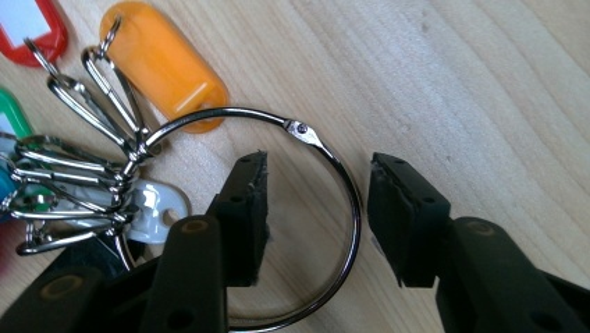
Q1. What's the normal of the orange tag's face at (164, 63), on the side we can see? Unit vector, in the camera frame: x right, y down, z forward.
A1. x=0.10, y=0.16, z=-0.98

